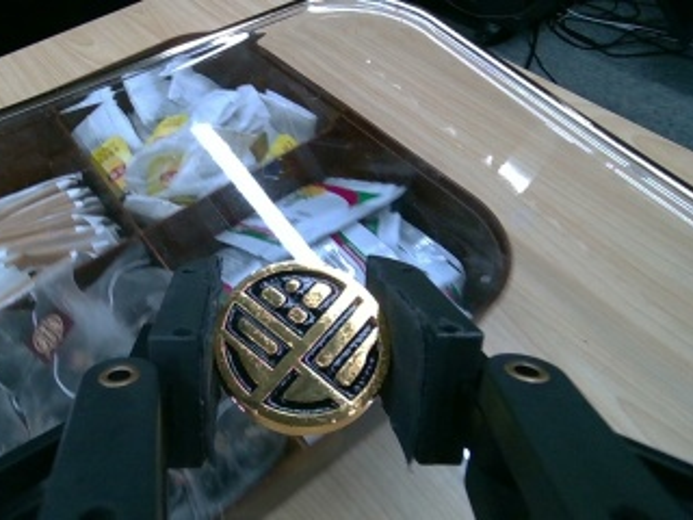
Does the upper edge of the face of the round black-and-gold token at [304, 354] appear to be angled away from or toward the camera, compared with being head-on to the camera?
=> away
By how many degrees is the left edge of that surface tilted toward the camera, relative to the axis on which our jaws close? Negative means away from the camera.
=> -5
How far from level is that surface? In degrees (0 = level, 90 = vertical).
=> 5°
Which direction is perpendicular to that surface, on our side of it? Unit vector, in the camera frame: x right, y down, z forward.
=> (0.09, -0.50, -0.86)
